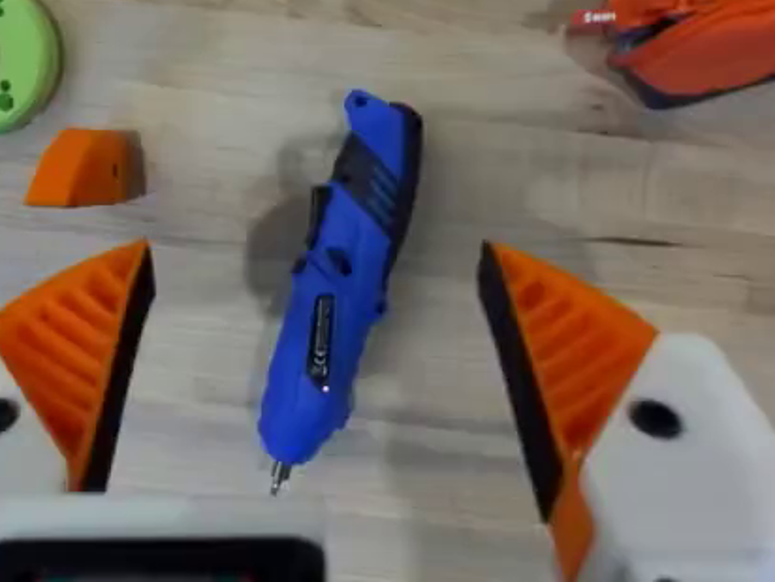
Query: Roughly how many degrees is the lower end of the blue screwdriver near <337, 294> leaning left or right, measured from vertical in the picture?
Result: left by 18°
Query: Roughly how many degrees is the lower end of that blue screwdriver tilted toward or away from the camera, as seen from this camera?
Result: away by 7°
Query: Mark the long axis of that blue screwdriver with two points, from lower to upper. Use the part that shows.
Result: <272, 493> and <399, 102>
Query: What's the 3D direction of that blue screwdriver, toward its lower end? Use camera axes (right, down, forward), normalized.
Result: (-0.31, 0.95, 0.08)
